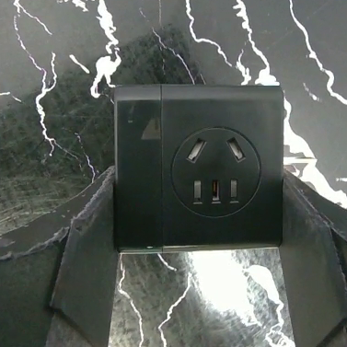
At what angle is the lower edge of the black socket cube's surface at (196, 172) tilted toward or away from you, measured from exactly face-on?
6 degrees away
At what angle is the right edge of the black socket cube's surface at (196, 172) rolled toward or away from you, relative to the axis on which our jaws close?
5 degrees away
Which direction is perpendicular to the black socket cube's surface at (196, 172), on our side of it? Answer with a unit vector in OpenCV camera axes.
[-0.01, 0.11, -0.99]
